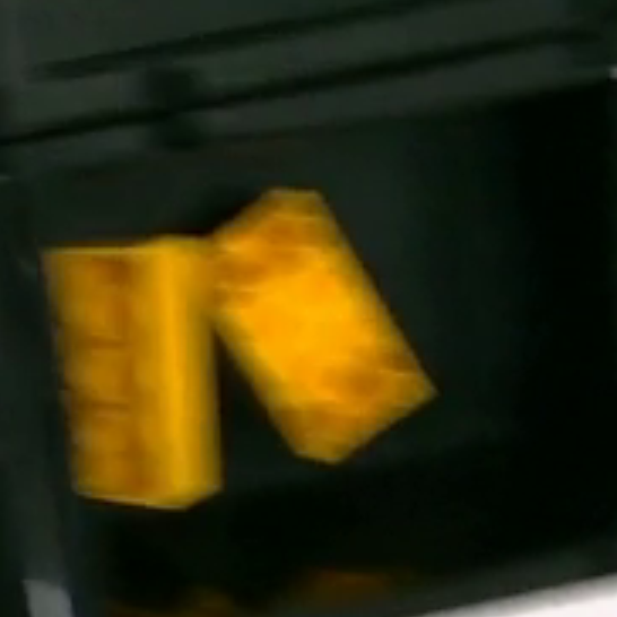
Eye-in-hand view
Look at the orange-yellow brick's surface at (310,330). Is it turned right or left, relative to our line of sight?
Right
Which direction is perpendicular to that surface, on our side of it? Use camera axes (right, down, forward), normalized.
[0.48, 0.10, -0.87]
